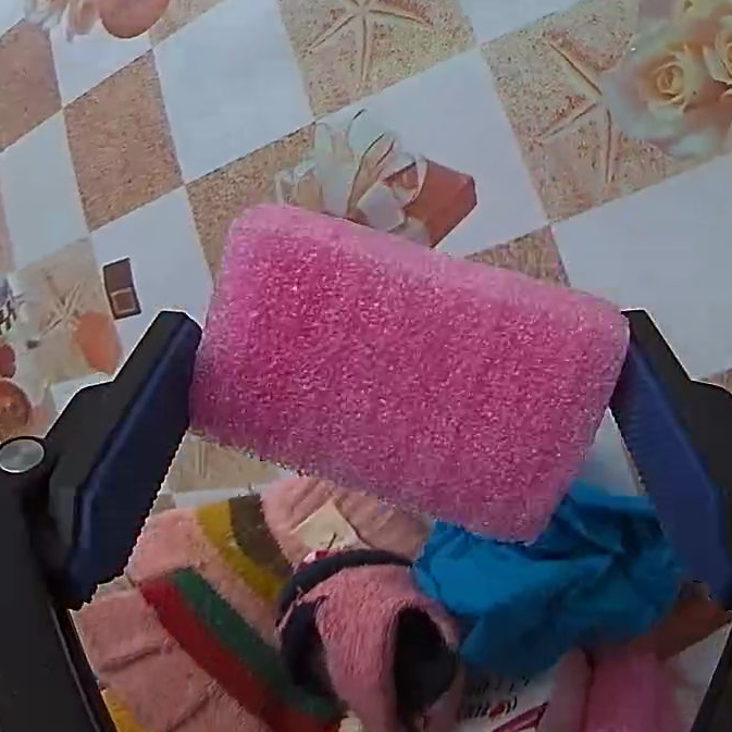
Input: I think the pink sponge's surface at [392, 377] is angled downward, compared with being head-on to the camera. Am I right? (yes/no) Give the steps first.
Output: Normal (right, down, forward): x=-0.16, y=0.23, z=-0.96
Result: yes
